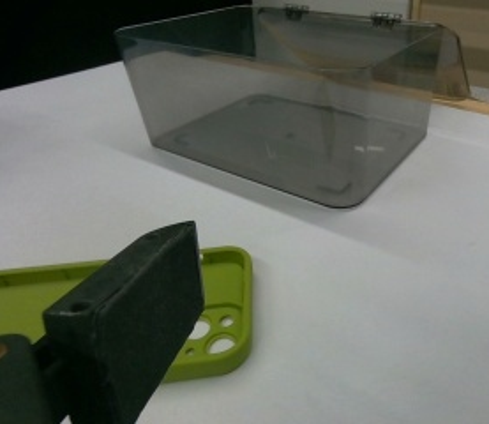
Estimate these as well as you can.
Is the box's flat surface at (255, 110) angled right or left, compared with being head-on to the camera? Left.
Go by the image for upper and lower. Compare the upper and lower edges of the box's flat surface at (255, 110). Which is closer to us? The upper edge.
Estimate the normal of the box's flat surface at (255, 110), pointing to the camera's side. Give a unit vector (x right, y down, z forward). (-0.67, 0.50, -0.55)
